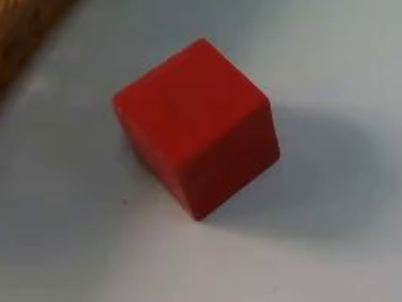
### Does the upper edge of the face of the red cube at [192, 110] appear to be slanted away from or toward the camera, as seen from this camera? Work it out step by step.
Normal (right, down, forward): (-0.20, -0.54, -0.82)
Result: away from the camera

